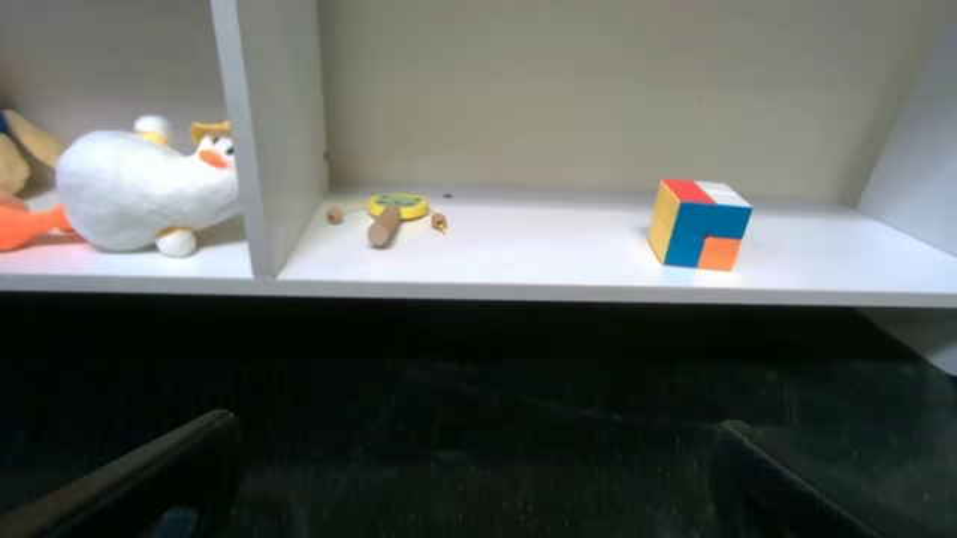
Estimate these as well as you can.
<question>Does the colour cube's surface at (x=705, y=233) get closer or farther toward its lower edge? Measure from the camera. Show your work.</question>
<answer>Normal (right, down, forward): (-0.11, 0.64, -0.76)
Result: farther</answer>
